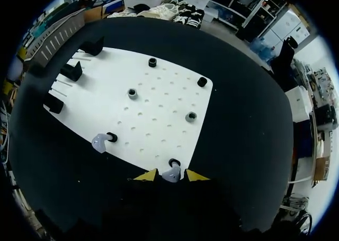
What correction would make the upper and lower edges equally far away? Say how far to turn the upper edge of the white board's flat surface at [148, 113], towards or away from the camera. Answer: Turn it towards the camera by 17 degrees.
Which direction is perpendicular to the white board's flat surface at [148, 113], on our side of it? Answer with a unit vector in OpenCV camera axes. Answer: (0.14, -0.24, -0.96)
